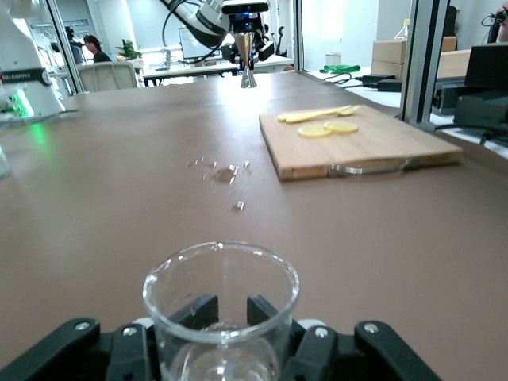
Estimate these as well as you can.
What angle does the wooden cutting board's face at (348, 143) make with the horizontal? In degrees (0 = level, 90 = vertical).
1 deg.
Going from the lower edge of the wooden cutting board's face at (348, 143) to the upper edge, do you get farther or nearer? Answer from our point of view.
Farther.
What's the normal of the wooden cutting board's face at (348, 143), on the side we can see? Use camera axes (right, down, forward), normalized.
[-0.08, -0.89, -0.44]
